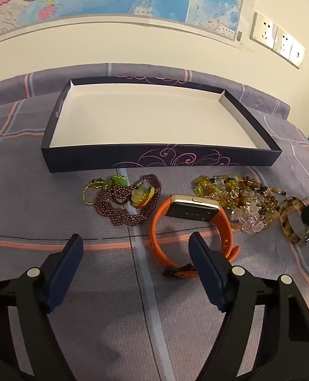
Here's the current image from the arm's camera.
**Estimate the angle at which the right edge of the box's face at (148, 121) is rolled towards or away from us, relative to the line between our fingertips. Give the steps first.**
Normal (right, down, forward): x=0.19, y=-0.57, z=-0.80
Line between the fingertips: x=0.99, y=0.01, z=0.12
Result: 5 deg away

